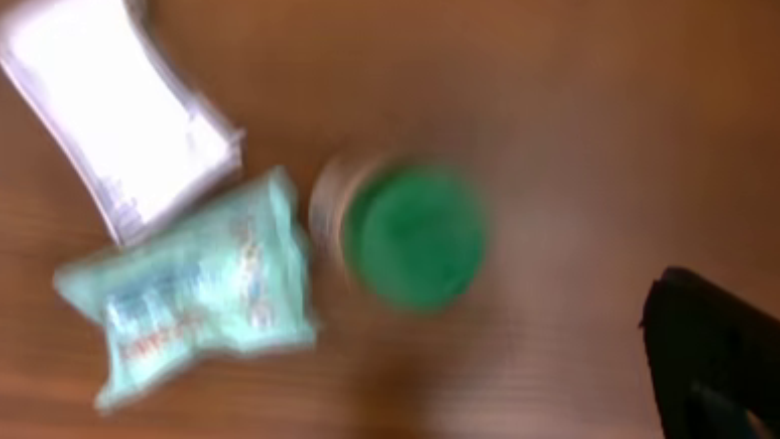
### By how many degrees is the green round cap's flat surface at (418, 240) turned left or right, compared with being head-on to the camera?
right by 25°

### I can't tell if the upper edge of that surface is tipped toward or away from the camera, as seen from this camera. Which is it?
toward

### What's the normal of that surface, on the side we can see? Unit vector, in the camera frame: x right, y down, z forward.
(0.37, 0.19, -0.91)

